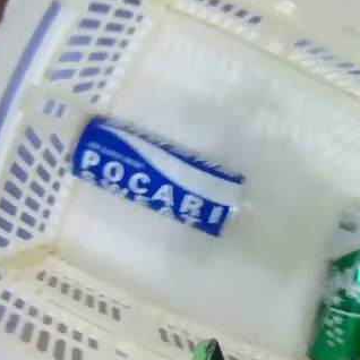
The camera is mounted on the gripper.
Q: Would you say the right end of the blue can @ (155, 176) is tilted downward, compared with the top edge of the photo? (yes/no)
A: yes
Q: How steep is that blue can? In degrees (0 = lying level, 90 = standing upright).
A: 5 deg
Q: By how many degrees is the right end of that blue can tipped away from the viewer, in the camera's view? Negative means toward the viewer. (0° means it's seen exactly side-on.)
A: -7
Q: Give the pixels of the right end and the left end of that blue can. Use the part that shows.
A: (233, 212) and (77, 140)
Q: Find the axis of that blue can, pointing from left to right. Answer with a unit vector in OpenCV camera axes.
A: (0.91, 0.41, -0.06)
